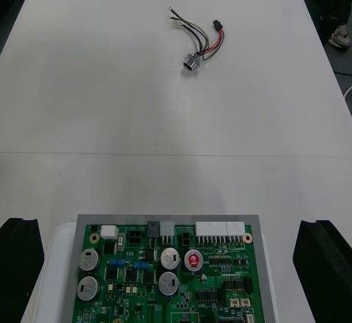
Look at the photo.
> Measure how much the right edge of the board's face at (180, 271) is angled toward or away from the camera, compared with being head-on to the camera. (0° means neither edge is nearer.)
3 deg away from the camera.
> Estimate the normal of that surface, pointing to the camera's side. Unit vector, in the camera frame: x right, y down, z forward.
(0.03, -0.25, -0.97)
